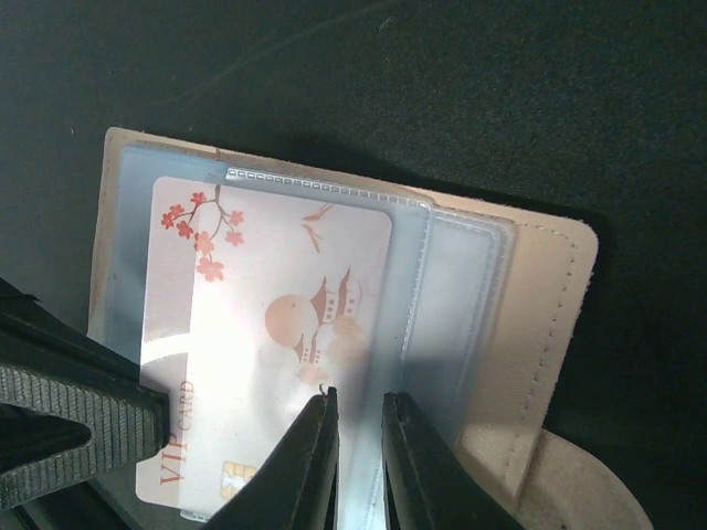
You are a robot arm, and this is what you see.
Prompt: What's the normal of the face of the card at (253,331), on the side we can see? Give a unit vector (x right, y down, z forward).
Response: (-0.15, 0.15, -0.98)

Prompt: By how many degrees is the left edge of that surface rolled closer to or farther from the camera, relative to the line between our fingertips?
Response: farther from the camera by 8 degrees

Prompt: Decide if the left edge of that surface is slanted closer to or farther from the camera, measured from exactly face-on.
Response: farther from the camera

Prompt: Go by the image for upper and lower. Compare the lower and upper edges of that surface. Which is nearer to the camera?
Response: the upper edge

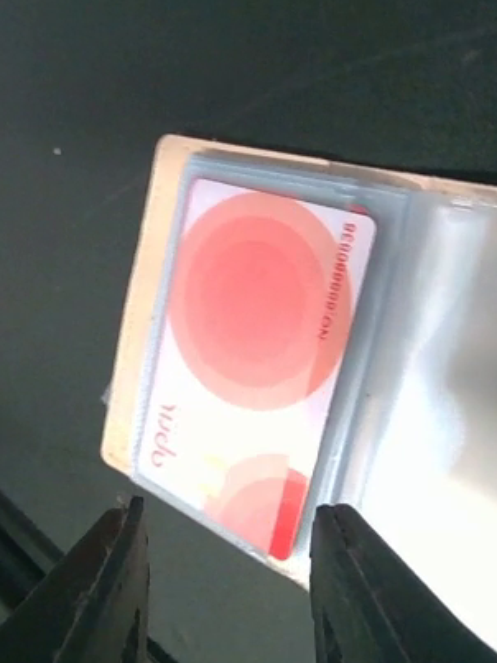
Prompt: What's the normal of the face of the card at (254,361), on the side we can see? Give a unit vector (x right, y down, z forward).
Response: (-0.61, 0.05, -0.79)

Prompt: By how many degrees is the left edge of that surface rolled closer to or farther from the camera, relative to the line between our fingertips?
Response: farther from the camera by 40 degrees

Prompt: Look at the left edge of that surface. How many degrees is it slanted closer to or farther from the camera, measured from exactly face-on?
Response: farther from the camera by 38 degrees

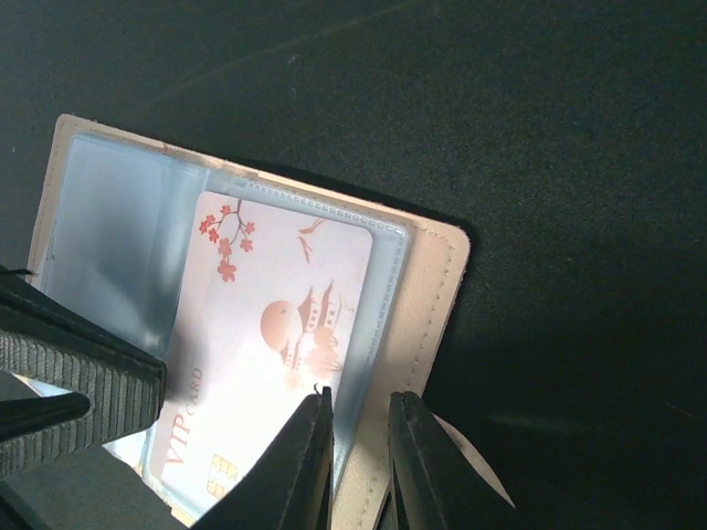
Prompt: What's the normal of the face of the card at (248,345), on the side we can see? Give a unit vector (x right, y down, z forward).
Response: (-0.44, -0.02, -0.90)

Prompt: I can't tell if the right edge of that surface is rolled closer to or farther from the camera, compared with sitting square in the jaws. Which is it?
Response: closer to the camera

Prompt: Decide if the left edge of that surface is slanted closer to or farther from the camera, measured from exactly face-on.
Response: farther from the camera

